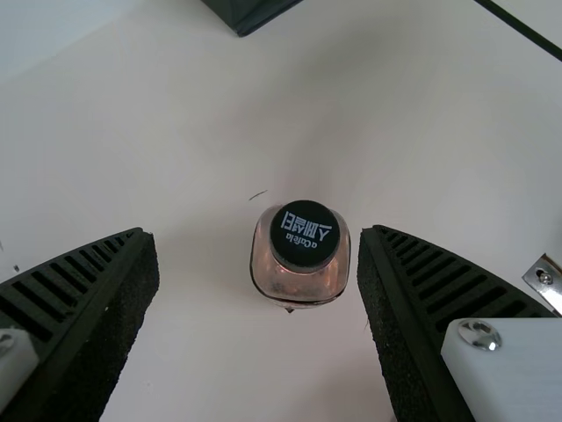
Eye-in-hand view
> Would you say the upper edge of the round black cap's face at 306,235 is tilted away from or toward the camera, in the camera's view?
away
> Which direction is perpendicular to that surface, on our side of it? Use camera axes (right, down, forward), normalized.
(-0.02, -0.29, -0.96)
